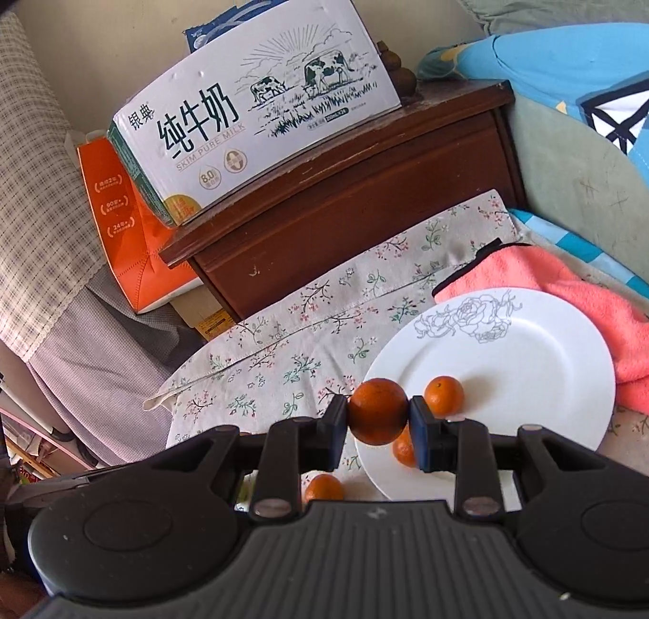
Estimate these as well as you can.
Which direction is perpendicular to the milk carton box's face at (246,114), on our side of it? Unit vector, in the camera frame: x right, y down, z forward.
(0.05, 0.51, -0.86)
